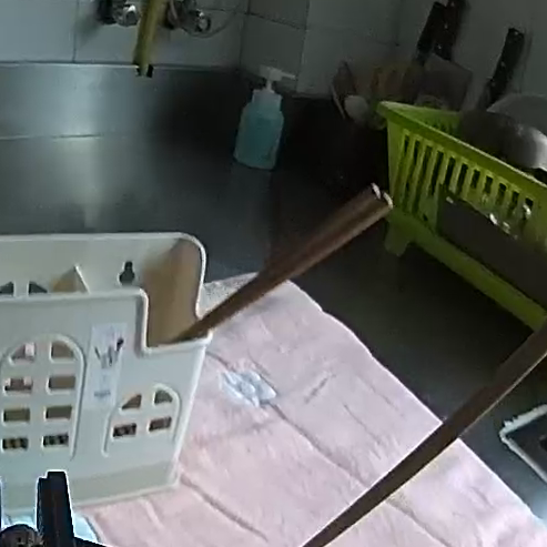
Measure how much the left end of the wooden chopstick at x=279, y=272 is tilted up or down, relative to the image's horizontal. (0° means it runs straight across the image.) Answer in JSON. {"direction": "down", "degrees": 35}
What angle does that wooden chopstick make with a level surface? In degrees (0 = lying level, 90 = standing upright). 53 deg
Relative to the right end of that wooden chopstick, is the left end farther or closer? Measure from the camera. farther
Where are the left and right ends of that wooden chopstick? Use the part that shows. x=169, y=348 and x=386, y=194
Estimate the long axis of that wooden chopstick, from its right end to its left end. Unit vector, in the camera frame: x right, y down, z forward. x=-0.77, y=0.53, z=0.35
